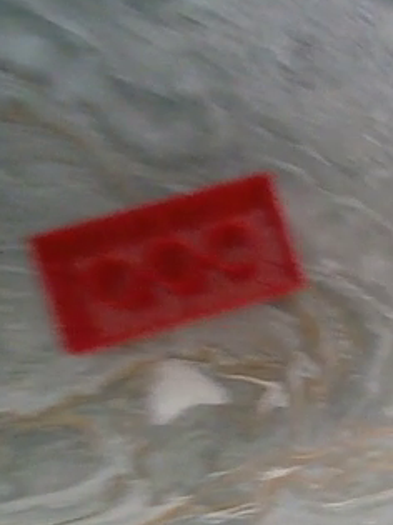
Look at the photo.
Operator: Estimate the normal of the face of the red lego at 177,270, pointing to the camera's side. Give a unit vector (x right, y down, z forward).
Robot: x=-0.09, y=-0.04, z=-1.00
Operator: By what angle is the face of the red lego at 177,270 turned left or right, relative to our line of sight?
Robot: 6° left
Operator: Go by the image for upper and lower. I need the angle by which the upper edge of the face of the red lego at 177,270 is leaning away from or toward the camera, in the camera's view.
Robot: 1° away from the camera
